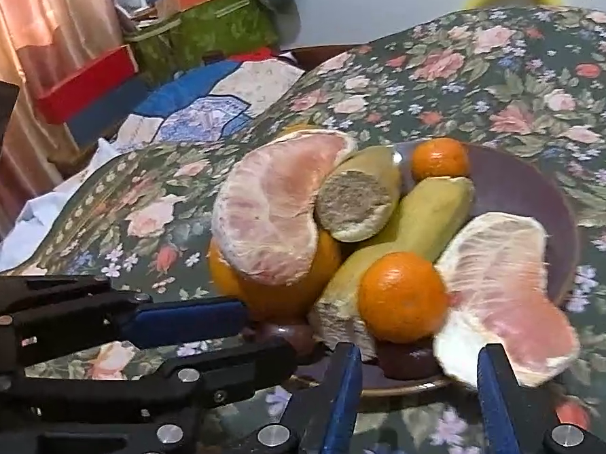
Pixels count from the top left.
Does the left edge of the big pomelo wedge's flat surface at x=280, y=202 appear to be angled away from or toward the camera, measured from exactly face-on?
toward
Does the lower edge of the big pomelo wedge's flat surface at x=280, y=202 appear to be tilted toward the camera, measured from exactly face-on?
yes
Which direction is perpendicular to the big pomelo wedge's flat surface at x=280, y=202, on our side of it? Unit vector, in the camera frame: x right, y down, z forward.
x=0.31, y=-0.56, z=-0.77
